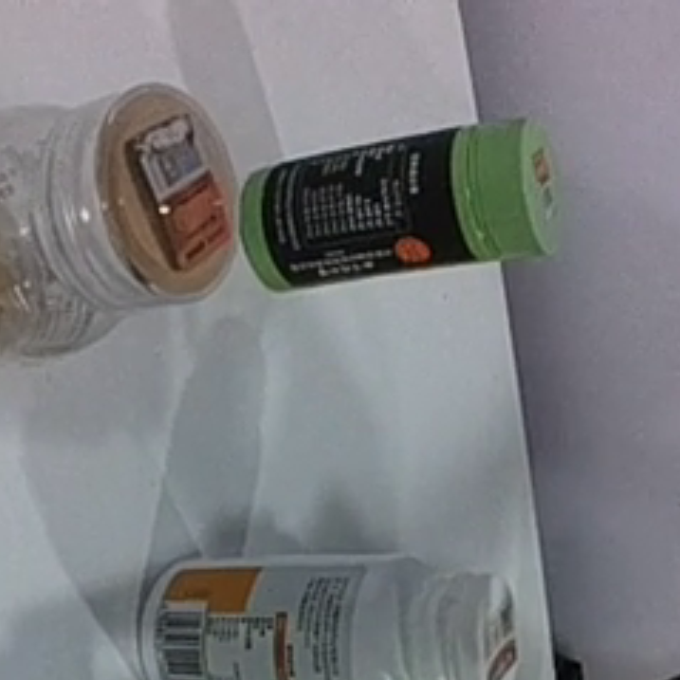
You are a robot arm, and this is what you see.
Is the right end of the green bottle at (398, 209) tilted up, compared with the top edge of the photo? yes
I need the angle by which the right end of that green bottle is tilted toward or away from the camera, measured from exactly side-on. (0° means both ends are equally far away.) 21 deg toward the camera
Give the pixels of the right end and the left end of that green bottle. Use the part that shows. (556, 186) and (242, 240)
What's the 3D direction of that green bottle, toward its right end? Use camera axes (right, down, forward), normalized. x=0.90, y=-0.13, z=-0.42
